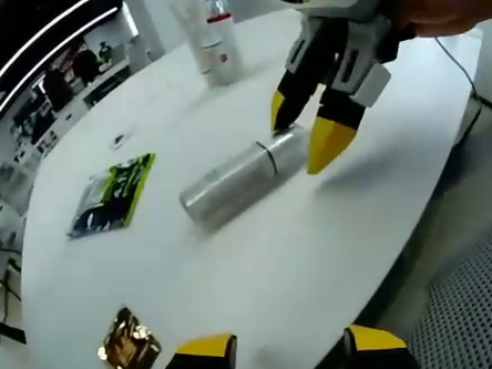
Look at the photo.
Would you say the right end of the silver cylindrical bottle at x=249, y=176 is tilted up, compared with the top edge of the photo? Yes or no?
yes
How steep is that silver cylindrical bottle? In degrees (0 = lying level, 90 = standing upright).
2 degrees
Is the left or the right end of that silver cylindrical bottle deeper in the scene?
the right end
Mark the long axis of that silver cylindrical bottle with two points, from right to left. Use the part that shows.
x=308, y=137 and x=192, y=219
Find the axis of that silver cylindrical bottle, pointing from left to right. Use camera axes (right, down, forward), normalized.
(0.81, -0.57, 0.13)
